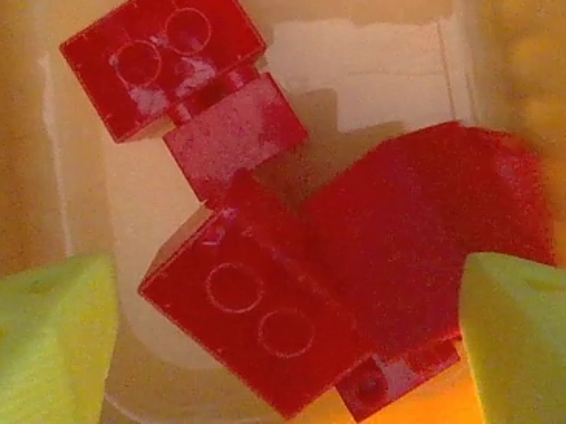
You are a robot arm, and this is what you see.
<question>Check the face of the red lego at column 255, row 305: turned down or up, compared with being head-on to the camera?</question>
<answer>down</answer>
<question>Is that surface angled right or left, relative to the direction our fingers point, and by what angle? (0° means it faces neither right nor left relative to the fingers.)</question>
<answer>left by 6 deg</answer>
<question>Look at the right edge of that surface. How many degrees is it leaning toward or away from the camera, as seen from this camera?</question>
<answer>toward by 8 deg</answer>
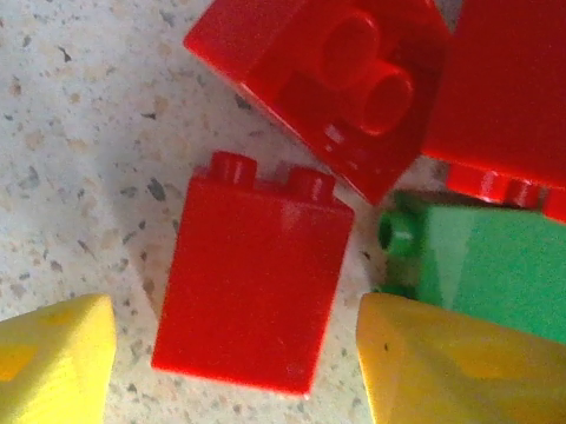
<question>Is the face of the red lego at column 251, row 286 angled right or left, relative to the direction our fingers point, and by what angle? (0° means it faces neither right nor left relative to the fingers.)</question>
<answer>right by 1 deg</answer>
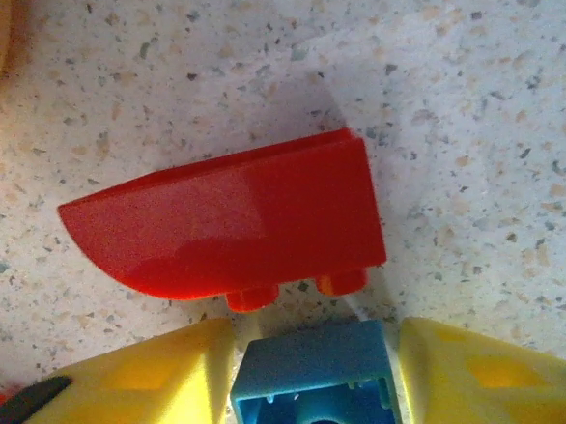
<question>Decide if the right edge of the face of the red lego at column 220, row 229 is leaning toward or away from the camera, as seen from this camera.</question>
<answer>toward</answer>
